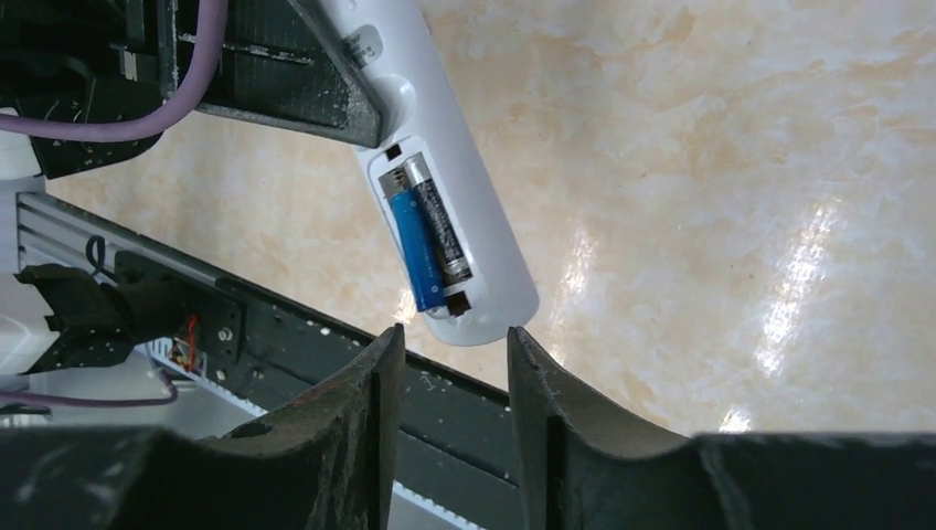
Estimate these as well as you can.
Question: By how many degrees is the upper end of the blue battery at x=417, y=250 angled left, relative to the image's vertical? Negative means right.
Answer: 16

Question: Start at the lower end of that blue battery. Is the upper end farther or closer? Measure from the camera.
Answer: farther

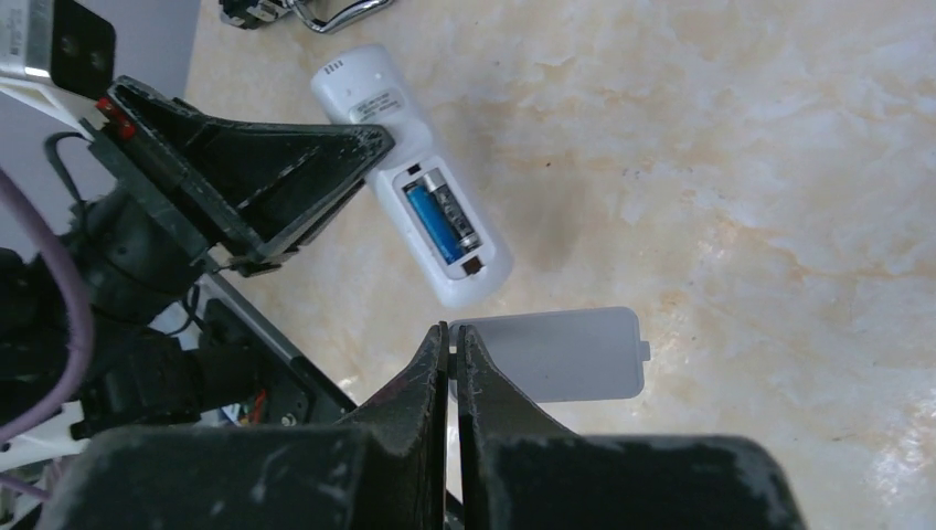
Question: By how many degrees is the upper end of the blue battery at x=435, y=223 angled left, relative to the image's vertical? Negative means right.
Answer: 31

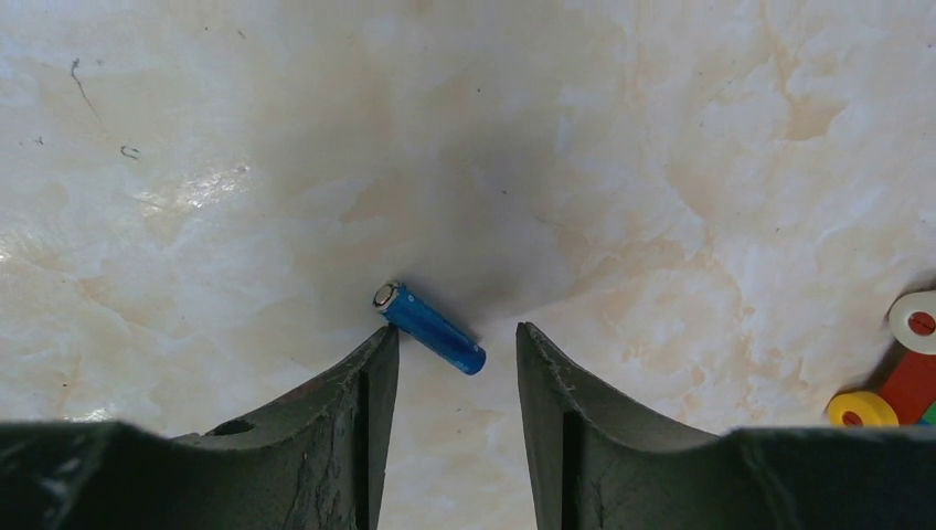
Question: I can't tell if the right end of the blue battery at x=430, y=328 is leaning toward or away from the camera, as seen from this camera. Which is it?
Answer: away

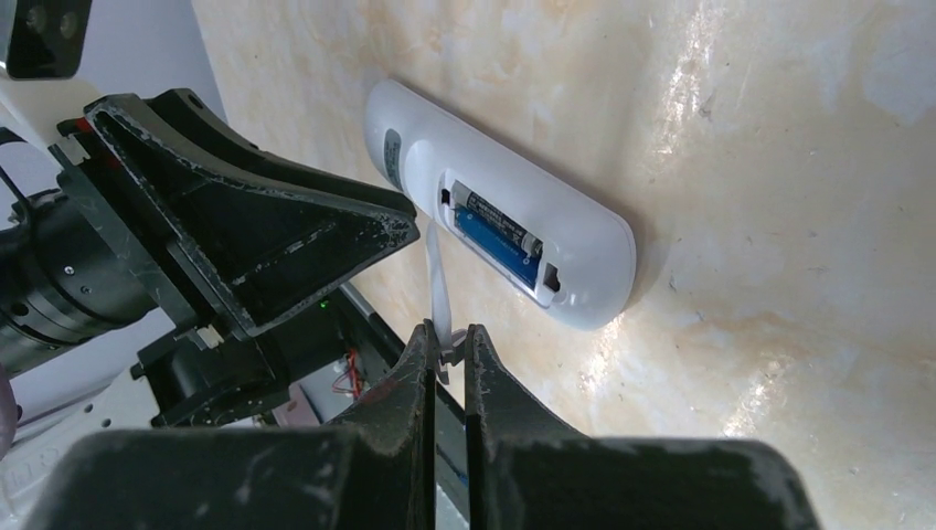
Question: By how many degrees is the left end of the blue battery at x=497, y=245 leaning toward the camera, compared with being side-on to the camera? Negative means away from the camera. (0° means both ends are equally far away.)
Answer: -35

